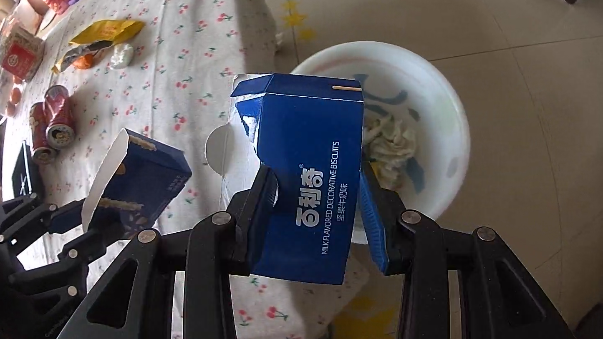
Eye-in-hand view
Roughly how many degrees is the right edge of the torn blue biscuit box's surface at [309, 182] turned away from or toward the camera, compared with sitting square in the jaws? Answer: Toward by 3 degrees
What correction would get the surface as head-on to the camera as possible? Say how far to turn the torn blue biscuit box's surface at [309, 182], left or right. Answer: Turn it right by 4 degrees
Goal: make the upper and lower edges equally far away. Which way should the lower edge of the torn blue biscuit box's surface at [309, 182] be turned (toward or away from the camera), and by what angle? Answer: Turn it toward the camera by 7 degrees
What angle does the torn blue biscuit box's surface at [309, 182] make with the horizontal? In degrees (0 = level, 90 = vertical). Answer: 10 degrees
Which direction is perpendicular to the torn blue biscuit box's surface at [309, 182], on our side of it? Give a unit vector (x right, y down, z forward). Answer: [-0.11, 0.07, -0.99]
